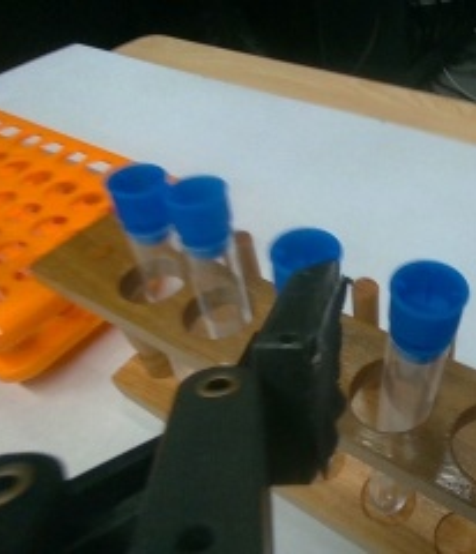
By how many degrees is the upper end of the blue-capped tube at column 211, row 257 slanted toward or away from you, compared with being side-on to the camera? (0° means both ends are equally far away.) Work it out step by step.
Ends: upper column 190, row 177; lower column 231, row 335
Axis, lower to upper (right, down, forward): [-0.16, -0.76, -0.63]
Result: 37° toward me
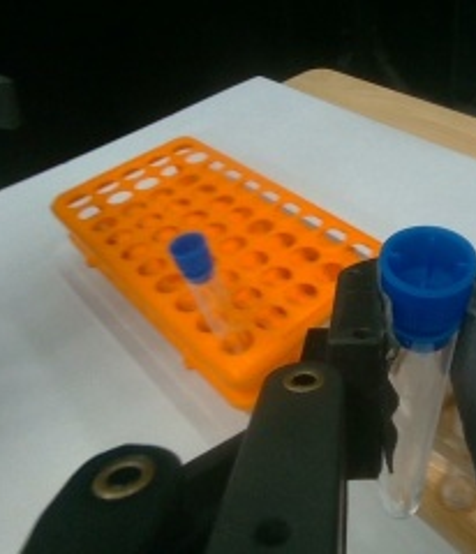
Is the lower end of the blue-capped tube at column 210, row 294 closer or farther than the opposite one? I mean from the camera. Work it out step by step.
Ends: lower column 240, row 352; upper column 180, row 235
Axis, upper to lower (right, down, forward): [0.28, 0.68, 0.68]
Result: Farther
